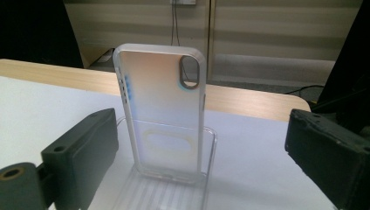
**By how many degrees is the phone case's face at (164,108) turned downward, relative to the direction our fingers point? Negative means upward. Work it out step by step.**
Normal (right, down, forward): (-0.18, 0.59, -0.79)
Fingers: (-0.01, -0.31, 0.95)
Result: 19

